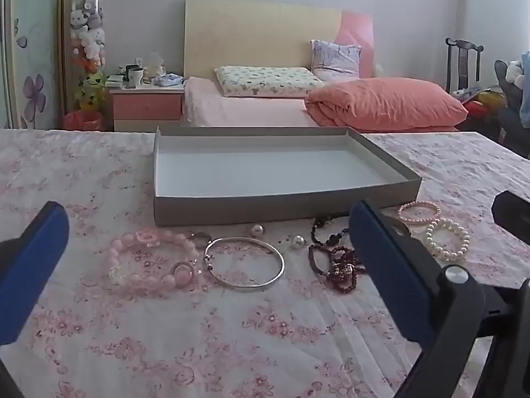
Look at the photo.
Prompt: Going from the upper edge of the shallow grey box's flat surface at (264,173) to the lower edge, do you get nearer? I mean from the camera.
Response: yes

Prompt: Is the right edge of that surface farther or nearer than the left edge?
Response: farther

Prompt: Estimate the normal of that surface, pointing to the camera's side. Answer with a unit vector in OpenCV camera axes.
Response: x=0.12, y=-0.84, z=-0.53

